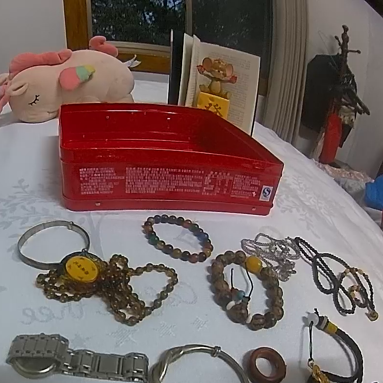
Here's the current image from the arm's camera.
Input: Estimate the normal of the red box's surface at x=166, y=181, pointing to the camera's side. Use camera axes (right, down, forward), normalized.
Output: (0.33, 0.47, -0.82)
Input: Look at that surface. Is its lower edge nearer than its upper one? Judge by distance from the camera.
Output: no
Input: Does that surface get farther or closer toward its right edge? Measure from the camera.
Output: farther
